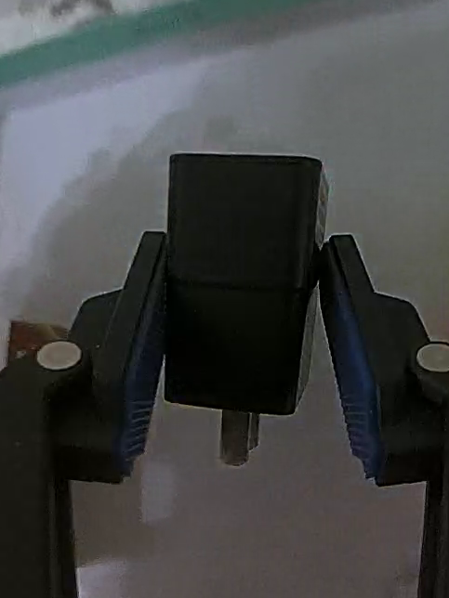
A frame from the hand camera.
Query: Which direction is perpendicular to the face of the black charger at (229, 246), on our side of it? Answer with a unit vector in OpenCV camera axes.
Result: x=-0.22, y=0.20, z=-0.95
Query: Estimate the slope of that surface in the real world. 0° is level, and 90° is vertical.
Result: 23°
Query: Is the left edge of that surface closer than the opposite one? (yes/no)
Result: No
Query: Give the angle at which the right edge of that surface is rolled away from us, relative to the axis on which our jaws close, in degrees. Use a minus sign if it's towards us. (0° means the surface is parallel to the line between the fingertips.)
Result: -11
